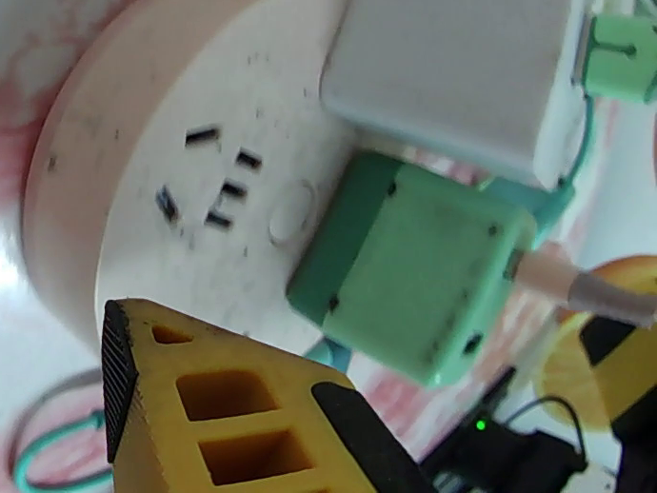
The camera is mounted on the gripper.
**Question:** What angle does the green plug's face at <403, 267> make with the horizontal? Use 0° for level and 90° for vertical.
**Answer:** 88°

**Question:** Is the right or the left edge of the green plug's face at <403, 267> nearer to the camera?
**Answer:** right

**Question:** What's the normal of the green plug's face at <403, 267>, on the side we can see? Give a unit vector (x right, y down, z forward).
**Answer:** [-0.46, -0.15, -0.88]

